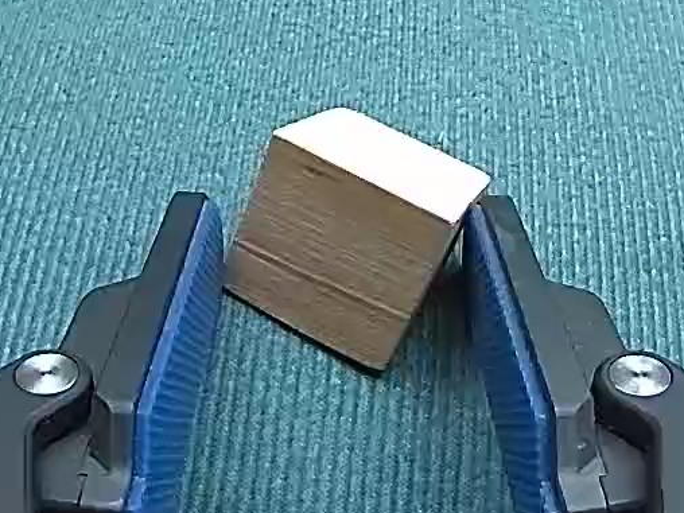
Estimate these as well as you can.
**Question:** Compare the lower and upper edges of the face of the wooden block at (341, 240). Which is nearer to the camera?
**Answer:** upper

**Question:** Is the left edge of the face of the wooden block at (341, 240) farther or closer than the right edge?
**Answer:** farther

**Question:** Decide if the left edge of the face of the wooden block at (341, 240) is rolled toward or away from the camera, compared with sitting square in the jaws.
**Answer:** away

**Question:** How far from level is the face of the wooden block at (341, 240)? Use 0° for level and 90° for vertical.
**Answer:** 46 deg

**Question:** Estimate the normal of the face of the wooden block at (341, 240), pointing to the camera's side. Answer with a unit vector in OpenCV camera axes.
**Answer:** (-0.37, 0.30, -0.88)

